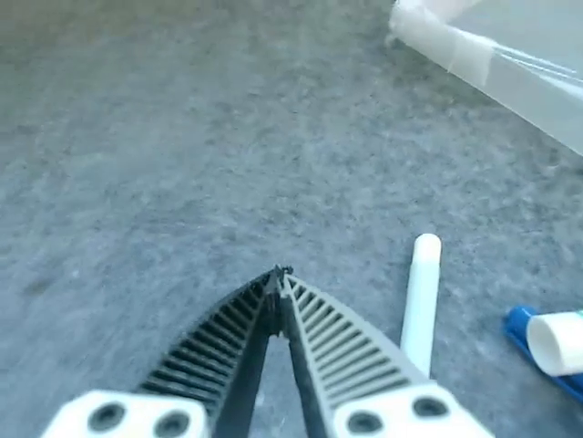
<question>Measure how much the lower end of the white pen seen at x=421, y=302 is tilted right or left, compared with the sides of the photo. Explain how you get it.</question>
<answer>Ends: lower x=413, y=373; upper x=430, y=234
Result: 7° left.</answer>
